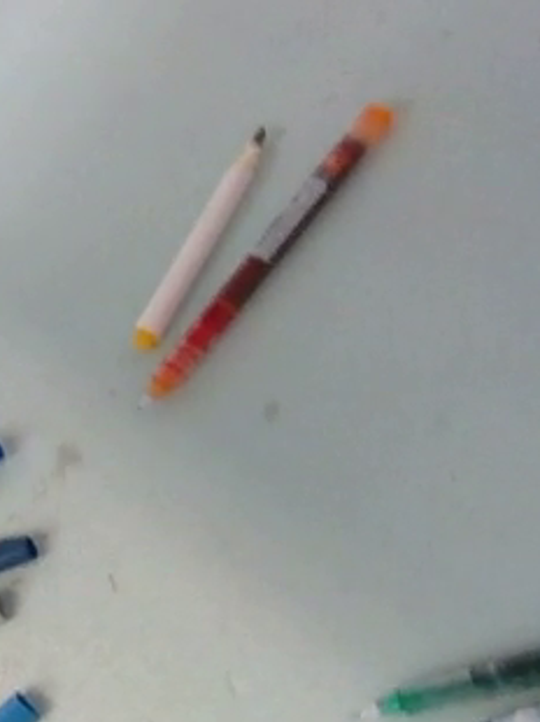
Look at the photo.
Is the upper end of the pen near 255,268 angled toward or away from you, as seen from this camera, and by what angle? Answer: away by 14°
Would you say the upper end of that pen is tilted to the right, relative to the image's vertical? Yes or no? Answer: yes
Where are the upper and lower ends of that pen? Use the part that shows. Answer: 385,106 and 146,406
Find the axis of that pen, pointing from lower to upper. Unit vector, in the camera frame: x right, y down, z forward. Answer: x=0.56, y=-0.81, z=0.18
